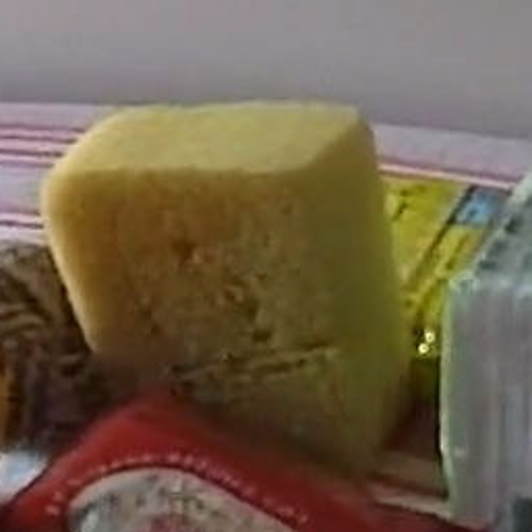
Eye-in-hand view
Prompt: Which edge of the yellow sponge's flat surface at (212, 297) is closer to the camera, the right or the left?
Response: the right edge

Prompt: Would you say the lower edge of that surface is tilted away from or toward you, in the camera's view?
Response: away from me

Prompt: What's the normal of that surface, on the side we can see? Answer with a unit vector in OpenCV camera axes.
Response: [-0.37, 0.53, -0.76]

